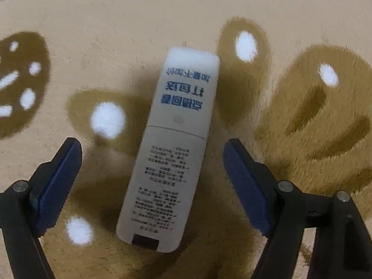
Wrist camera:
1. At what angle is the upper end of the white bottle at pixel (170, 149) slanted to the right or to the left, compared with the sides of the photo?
14° to the right
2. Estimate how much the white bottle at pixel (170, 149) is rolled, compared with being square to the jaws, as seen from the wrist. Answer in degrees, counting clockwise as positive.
17
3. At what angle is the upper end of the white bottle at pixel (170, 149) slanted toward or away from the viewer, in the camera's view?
4° away from the viewer
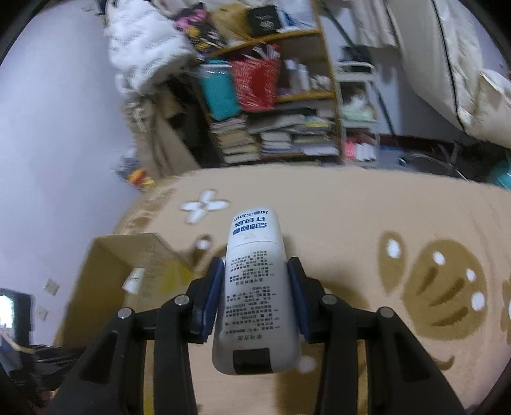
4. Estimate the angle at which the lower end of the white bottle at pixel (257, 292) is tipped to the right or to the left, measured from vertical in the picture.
0°
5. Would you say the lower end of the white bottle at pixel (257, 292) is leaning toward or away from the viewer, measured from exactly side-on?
toward the viewer
